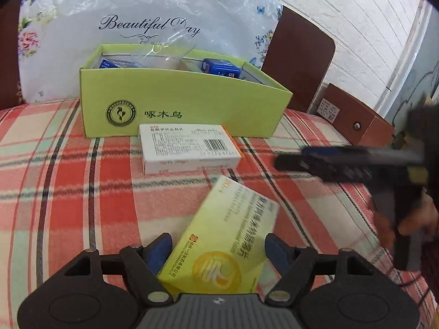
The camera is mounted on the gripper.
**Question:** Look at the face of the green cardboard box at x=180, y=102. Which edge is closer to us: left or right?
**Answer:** the left edge

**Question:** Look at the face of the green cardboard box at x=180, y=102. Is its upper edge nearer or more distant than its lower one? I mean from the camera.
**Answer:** nearer

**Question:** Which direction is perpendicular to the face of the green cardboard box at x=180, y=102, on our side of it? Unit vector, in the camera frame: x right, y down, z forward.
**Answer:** [0.35, 0.69, -0.64]

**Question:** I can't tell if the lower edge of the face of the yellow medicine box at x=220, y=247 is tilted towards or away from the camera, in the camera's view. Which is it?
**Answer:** towards the camera

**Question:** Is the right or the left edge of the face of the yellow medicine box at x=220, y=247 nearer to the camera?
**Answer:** the left edge

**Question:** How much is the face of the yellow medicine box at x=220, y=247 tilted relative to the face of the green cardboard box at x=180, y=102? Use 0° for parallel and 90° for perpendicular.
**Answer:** 89 degrees

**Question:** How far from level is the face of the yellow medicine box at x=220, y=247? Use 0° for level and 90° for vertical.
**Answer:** 2 degrees

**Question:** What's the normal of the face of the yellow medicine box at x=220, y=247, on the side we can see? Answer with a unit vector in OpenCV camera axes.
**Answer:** [0.29, -0.74, -0.61]

